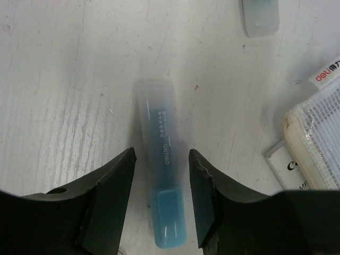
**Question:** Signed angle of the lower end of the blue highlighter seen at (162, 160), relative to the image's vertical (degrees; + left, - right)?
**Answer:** -6

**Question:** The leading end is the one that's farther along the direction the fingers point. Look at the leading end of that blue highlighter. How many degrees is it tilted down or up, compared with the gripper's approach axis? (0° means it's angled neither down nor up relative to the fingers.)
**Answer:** up by 39°

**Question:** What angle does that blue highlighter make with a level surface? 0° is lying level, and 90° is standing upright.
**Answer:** 6°

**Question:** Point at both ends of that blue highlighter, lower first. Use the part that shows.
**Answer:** (170, 247) and (154, 81)

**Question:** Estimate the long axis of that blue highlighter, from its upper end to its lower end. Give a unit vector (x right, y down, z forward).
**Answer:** (0.10, 1.00, -0.02)

